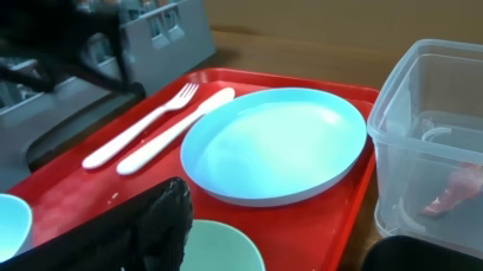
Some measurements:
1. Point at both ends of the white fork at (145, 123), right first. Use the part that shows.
(198, 85) and (83, 167)
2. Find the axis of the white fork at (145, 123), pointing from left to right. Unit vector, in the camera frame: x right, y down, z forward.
(0.52, -0.56, 0.64)
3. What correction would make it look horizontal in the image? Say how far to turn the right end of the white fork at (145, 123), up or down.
turn it down by 36°
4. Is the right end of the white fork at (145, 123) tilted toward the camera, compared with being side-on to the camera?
no
